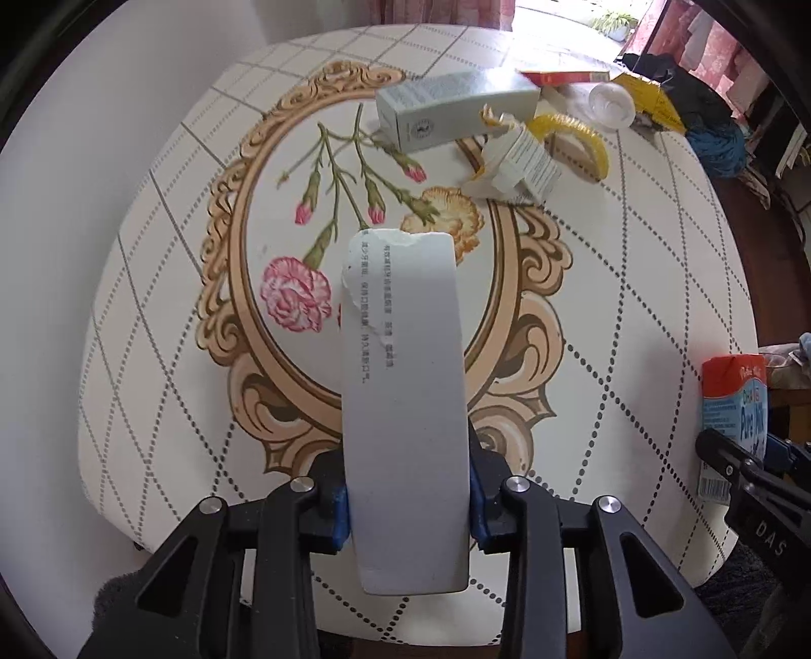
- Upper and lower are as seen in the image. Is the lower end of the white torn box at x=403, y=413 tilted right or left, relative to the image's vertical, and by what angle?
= right by 3°
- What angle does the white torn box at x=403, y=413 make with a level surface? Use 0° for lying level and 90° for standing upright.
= 2°
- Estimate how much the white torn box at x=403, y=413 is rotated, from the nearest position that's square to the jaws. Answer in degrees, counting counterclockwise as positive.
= 3
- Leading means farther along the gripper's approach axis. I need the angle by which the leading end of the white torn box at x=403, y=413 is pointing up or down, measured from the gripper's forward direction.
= up by 64°
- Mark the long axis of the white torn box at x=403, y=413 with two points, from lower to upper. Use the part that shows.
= x=413, y=596 and x=396, y=227
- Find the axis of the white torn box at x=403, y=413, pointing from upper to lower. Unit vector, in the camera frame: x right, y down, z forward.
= x=0.04, y=0.97, z=-0.22
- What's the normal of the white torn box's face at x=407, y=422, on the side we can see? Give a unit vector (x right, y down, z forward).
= x=0.00, y=-0.22, z=-0.98
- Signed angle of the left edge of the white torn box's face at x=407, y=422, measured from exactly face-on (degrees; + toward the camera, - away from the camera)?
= 0
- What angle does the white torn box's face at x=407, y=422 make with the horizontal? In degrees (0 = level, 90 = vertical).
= 4°
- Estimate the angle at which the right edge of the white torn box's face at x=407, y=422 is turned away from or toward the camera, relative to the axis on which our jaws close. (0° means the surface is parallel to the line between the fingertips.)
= 0°
